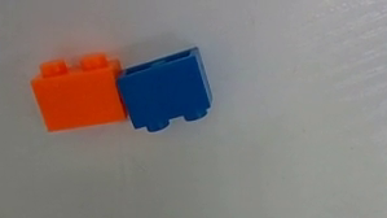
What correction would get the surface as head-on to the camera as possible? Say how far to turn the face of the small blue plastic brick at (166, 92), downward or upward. Turn it 16 degrees up
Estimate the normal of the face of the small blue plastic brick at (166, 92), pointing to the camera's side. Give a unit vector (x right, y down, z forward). (-0.05, 0.30, -0.95)
